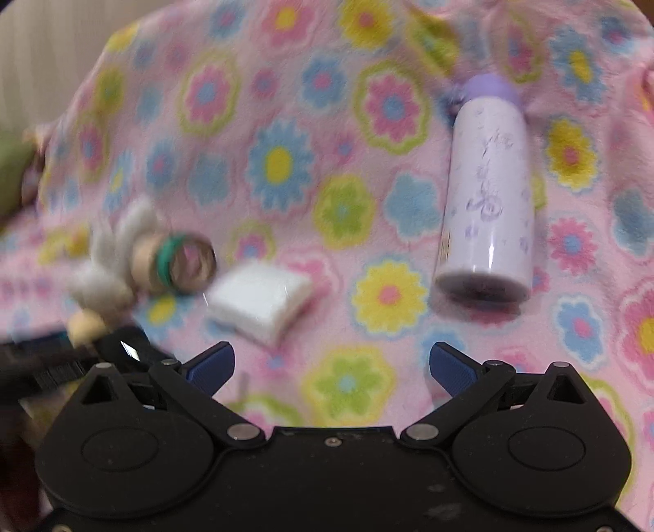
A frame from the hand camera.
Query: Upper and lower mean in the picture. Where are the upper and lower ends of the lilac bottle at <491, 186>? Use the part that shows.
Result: <490, 73> and <478, 299>
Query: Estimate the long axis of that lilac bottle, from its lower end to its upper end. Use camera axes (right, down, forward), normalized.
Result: [0.30, -0.91, 0.27]
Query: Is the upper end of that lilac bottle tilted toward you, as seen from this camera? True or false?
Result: False
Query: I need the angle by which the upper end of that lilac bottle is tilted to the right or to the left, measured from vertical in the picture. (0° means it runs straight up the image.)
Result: 3° right
